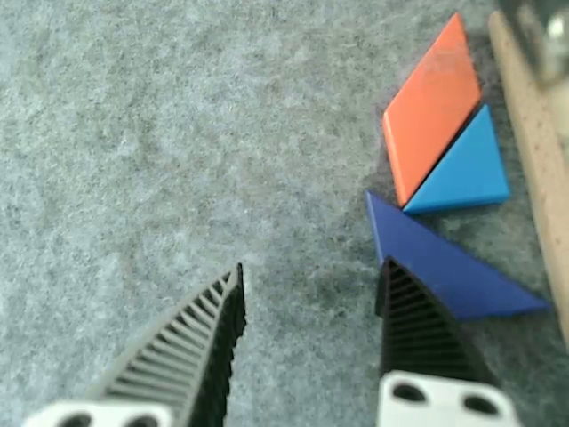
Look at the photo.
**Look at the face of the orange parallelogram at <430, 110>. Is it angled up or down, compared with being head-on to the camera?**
Up.

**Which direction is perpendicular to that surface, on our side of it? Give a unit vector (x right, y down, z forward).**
(-0.26, -0.23, -0.94)

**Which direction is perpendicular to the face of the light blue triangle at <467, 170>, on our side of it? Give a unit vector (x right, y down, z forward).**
(-0.24, -0.24, -0.94)

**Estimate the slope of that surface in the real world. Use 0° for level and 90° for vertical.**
1 deg.

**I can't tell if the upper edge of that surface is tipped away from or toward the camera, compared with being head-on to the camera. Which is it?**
Away.

